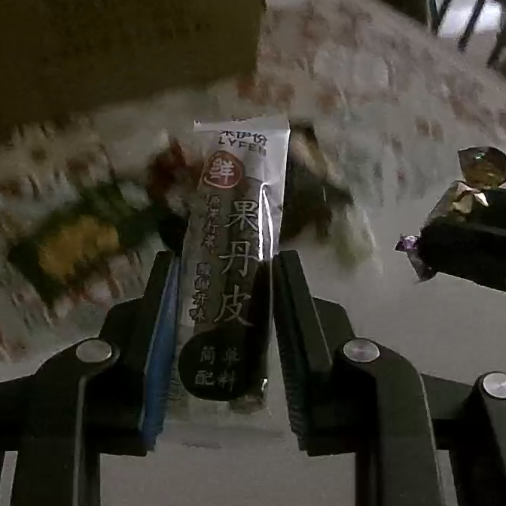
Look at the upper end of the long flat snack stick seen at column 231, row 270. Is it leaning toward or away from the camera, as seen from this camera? Away.
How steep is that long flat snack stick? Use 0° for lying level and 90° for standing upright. 12 deg.
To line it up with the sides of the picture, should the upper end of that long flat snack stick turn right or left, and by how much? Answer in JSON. {"turn": "left", "degrees": 8}
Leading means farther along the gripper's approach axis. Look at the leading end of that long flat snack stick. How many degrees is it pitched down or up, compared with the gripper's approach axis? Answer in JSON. {"direction": "up", "degrees": 37}
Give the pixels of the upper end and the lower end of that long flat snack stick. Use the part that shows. column 252, row 114 and column 207, row 424
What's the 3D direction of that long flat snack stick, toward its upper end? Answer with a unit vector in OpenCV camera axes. x=0.11, y=-0.90, z=0.42
